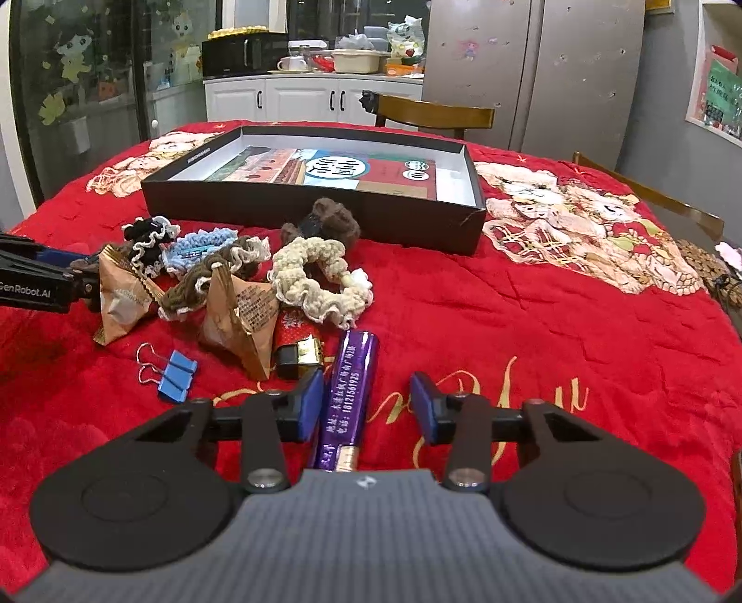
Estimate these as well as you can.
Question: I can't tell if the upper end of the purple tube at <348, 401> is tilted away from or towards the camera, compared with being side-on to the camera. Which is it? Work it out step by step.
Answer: Ends: upper <361, 330>; lower <334, 472>
Axis, lower to upper (right, down, forward): x=0.12, y=-0.66, z=0.74
Result: away from the camera

